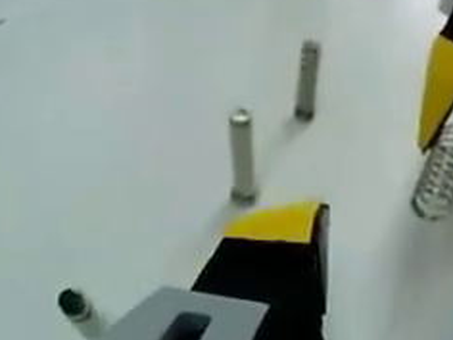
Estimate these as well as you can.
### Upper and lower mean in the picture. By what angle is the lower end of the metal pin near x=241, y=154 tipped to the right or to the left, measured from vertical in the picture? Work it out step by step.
Ends: lower x=245, y=200; upper x=239, y=108
Result: 3 degrees right

